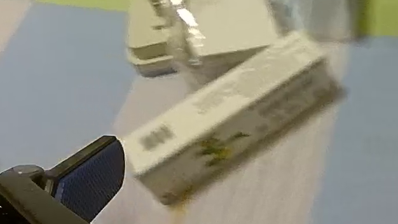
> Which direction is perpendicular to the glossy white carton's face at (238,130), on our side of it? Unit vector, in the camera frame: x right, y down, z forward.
(0.42, 0.62, -0.66)
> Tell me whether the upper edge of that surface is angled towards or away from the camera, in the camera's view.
Towards.
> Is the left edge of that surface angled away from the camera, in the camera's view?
Nope.
